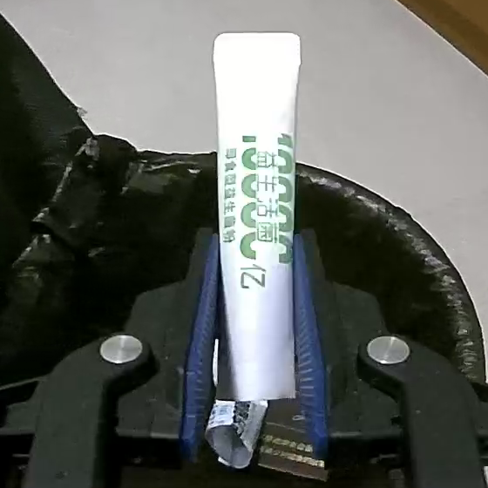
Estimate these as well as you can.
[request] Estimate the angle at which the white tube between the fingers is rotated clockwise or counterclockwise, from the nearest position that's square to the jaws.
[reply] 0°
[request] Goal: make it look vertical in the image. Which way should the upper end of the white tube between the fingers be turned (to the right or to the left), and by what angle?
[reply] 0°
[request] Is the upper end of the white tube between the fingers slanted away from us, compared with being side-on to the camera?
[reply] Yep
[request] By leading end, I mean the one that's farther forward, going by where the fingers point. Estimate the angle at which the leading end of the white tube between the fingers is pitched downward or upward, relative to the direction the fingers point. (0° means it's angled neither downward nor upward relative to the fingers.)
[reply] 54° upward
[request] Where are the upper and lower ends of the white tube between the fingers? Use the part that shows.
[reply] (x=256, y=33) and (x=257, y=401)
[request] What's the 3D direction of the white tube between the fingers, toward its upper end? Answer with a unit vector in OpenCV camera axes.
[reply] [0.00, -0.99, 0.13]
